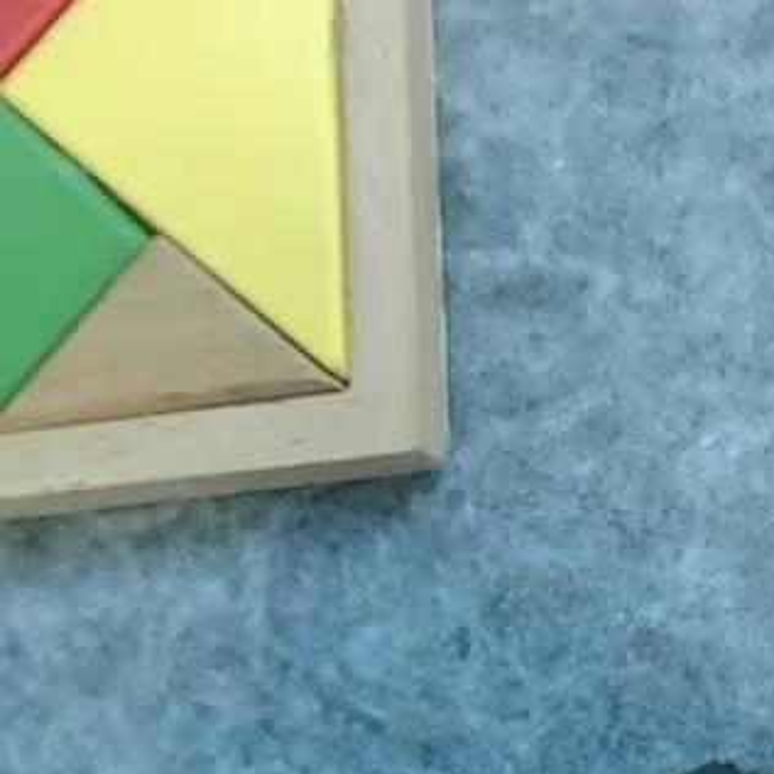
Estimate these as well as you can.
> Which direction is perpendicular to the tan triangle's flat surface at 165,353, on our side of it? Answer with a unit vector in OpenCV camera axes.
[-0.42, -0.29, -0.86]
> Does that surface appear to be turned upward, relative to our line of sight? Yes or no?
yes
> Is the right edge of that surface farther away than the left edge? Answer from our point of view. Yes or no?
no
